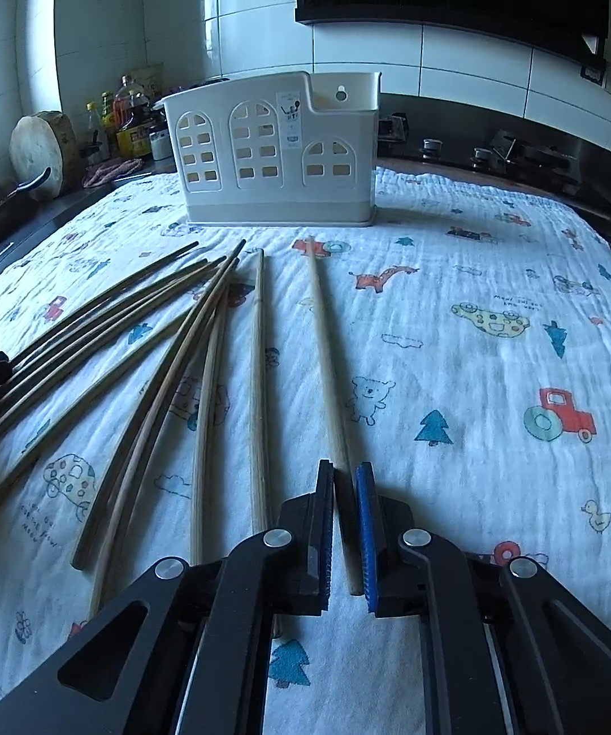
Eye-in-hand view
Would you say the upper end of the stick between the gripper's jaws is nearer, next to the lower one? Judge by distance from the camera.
nope

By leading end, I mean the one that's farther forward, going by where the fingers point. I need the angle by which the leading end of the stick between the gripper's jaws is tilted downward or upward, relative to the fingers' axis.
34° upward

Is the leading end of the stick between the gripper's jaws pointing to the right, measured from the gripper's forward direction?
nope

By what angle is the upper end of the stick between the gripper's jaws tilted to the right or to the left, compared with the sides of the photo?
8° to the left

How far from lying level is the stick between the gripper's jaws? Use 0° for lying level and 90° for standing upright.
0°

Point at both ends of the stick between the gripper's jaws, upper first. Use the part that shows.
column 309, row 236 and column 359, row 595

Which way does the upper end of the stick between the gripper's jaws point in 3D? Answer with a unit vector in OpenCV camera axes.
x=-0.06, y=-0.71, z=0.70

